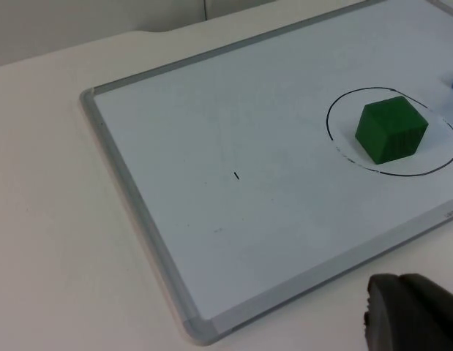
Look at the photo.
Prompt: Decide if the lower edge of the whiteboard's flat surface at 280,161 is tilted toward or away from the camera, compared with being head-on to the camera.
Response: Toward the camera.

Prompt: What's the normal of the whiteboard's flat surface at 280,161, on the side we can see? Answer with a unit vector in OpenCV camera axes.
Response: (-0.03, -0.66, -0.75)

